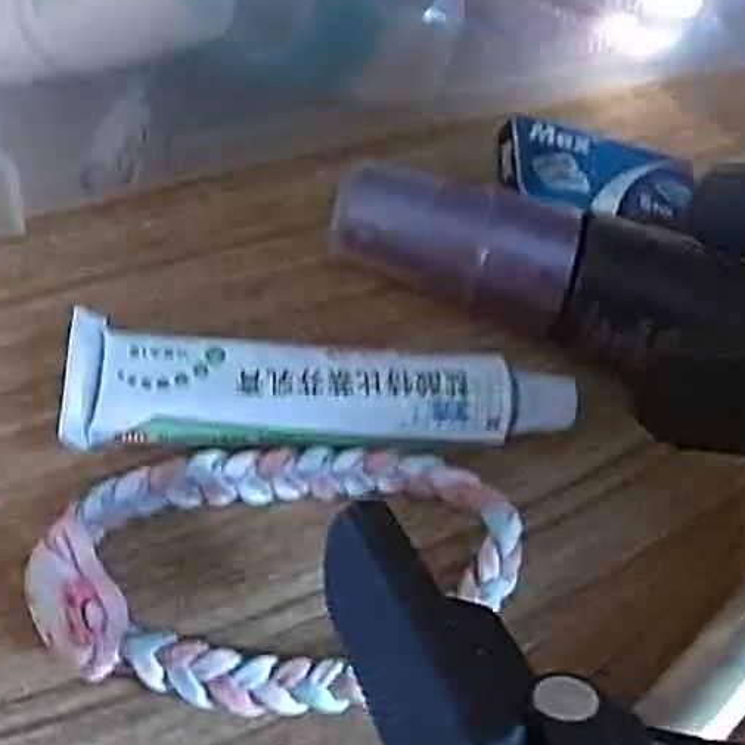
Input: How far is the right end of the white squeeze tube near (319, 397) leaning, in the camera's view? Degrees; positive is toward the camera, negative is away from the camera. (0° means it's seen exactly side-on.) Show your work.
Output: Ends: right (576, 407); left (61, 381)
Axis, left to right (right, down, forward): (0.98, 0.05, 0.17)
Result: -7
